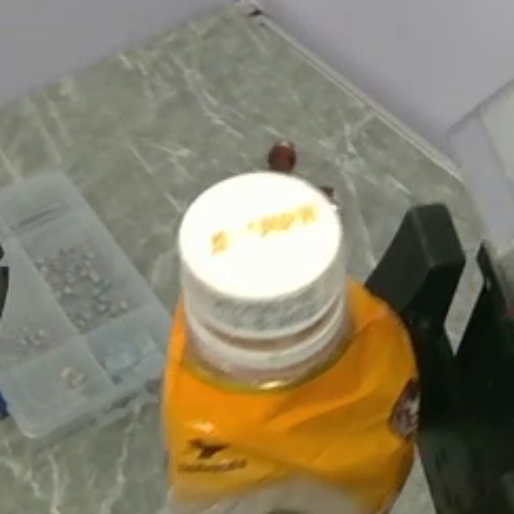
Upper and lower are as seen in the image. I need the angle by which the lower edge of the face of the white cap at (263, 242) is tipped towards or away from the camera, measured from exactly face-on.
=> towards by 33 degrees
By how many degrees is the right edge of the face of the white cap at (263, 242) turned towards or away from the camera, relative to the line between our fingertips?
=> towards by 1 degree
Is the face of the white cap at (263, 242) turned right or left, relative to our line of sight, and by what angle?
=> left by 3 degrees
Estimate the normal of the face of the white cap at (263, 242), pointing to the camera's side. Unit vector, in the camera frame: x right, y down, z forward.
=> (-0.04, -0.53, -0.84)
